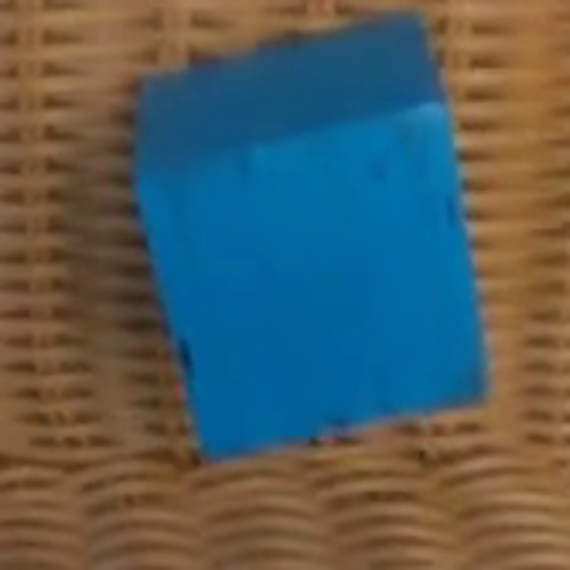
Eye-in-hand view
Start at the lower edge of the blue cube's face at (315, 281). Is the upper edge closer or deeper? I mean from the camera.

Closer

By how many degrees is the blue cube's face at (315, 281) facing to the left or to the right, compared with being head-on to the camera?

To the right by 4°

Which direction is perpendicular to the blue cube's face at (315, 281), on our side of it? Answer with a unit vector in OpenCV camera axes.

[0.05, 0.45, -0.89]

